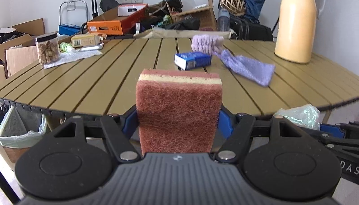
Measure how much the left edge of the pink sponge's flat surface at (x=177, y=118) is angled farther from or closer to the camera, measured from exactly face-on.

1 degree farther

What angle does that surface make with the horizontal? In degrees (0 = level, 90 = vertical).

82 degrees

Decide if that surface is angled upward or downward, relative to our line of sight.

down

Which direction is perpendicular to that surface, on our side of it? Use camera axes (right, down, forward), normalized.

[0.00, 0.44, -0.90]

